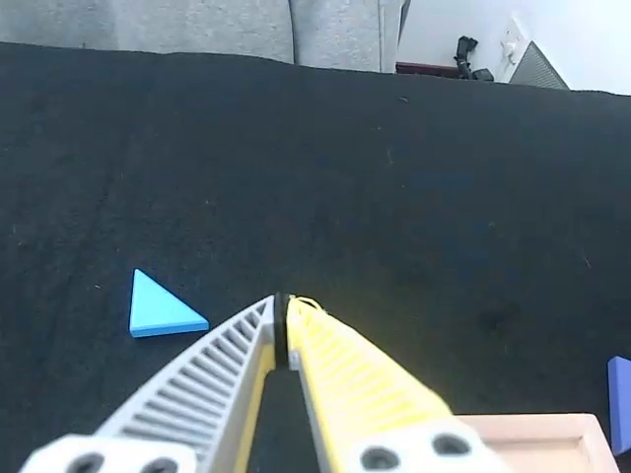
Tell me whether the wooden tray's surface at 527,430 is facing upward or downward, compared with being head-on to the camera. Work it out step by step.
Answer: Normal (right, down, forward): [0.08, -0.48, -0.87]
Result: upward
